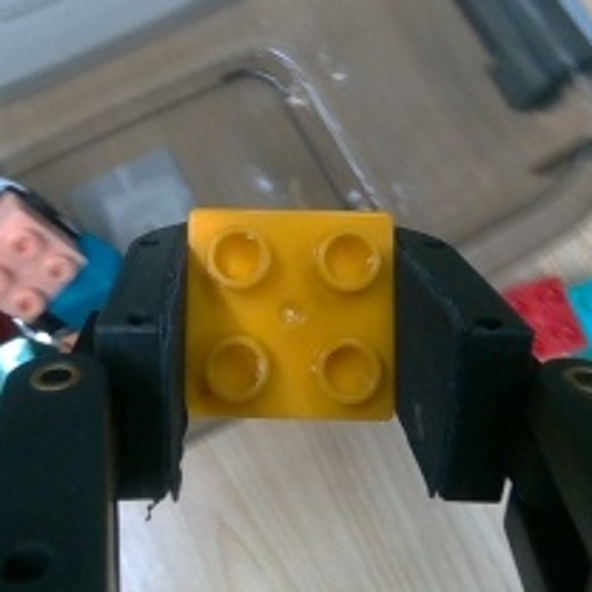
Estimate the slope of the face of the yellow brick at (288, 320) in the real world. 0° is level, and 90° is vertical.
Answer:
10 degrees
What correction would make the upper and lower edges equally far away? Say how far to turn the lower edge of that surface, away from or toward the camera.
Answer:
Turn it 3 degrees toward the camera
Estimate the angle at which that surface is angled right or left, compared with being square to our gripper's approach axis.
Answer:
2 degrees left
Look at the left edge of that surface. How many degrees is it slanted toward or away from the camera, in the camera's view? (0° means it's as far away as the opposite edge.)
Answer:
4 degrees toward
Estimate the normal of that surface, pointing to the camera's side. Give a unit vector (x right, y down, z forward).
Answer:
x=0.08, y=0.01, z=-1.00
